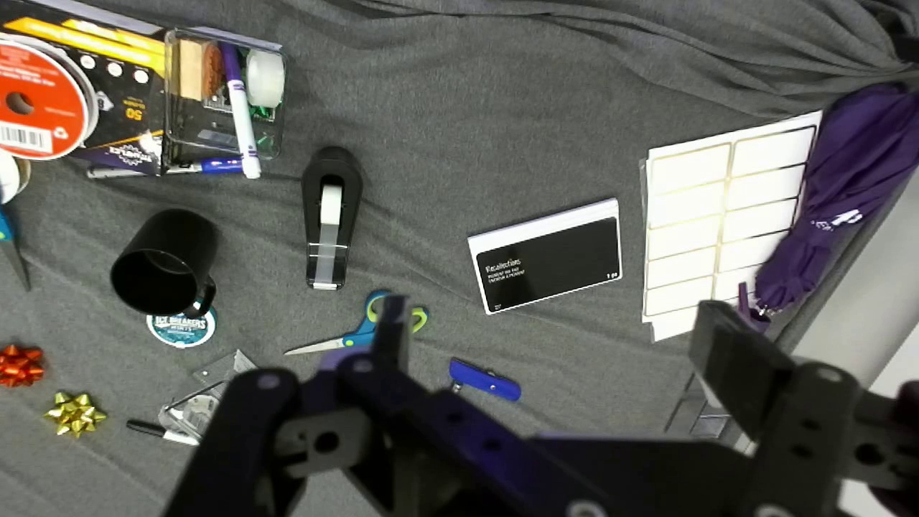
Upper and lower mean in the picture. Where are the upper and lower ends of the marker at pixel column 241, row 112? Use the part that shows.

column 227, row 41 and column 253, row 178

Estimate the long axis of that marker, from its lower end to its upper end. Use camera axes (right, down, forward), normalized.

(-0.22, -0.97, 0.12)

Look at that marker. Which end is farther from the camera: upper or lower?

upper

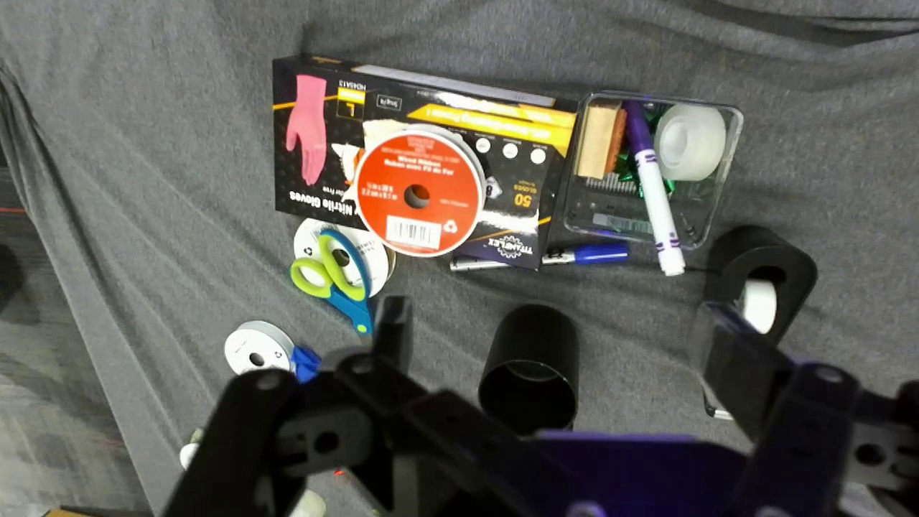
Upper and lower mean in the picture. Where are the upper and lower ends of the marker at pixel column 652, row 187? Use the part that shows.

column 628, row 99 and column 676, row 275

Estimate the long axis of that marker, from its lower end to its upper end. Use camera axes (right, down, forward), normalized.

(-0.13, -0.94, 0.31)

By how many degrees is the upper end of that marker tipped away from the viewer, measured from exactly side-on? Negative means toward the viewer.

22

